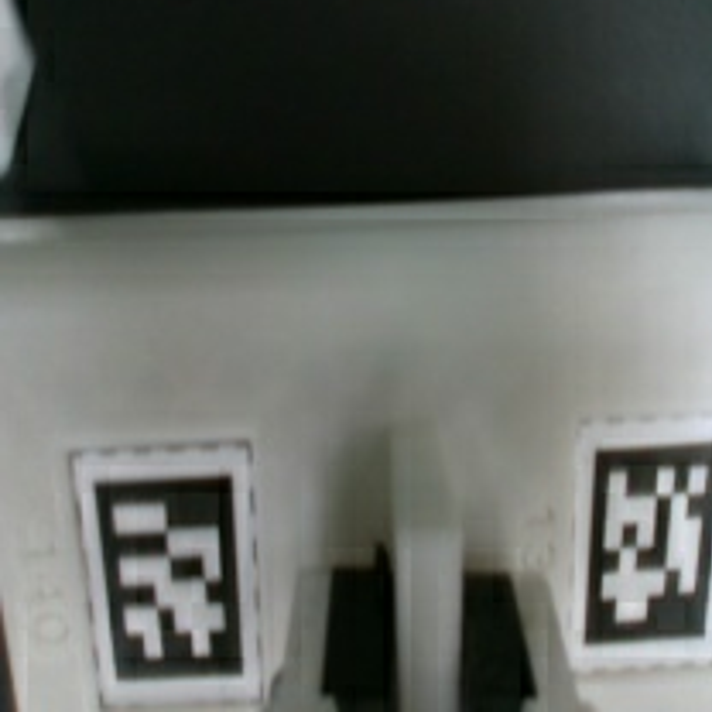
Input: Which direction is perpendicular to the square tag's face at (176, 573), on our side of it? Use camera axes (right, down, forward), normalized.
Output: [-0.03, 0.31, -0.95]
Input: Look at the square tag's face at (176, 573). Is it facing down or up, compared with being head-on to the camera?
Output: Down
